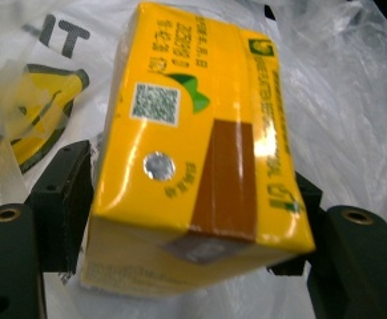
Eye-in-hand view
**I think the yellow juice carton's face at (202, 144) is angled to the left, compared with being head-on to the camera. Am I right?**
No.

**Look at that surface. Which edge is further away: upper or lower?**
The upper edge.

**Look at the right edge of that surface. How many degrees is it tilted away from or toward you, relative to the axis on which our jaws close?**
Away from me by 6°.

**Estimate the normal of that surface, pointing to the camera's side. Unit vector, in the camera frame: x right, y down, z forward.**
(0.29, -0.47, -0.83)

